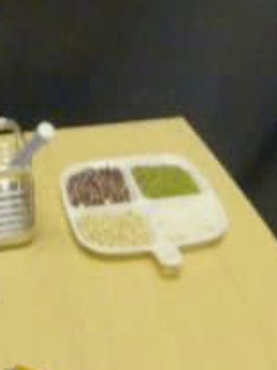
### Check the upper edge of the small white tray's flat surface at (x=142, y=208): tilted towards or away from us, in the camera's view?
Away

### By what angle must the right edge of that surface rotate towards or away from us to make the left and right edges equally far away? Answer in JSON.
{"turn": "towards", "degrees": 7}

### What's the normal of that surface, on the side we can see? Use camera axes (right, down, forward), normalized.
[0.06, -0.84, -0.55]

